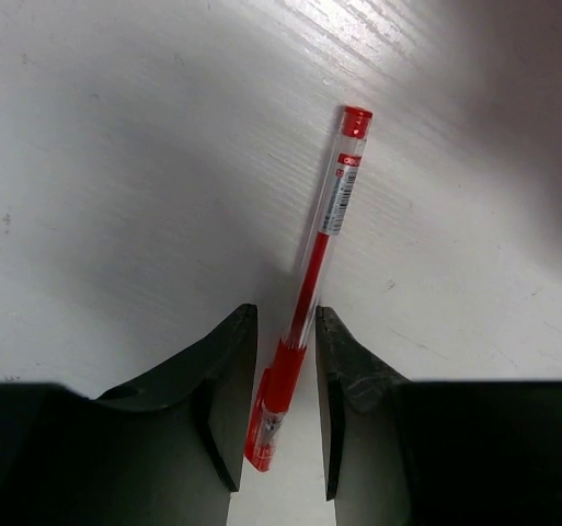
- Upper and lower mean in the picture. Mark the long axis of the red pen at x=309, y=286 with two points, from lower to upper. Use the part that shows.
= x=255, y=469 and x=361, y=108
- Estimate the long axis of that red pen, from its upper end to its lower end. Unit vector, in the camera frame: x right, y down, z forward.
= [-0.23, 0.89, 0.39]
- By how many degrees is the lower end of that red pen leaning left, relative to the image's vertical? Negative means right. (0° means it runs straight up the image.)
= 16
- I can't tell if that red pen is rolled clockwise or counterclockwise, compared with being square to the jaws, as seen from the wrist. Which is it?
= clockwise
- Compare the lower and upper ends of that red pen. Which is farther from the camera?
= lower
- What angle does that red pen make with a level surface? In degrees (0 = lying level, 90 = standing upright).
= 2°
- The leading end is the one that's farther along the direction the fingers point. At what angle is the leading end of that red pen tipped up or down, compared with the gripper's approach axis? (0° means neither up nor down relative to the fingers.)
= 63° up
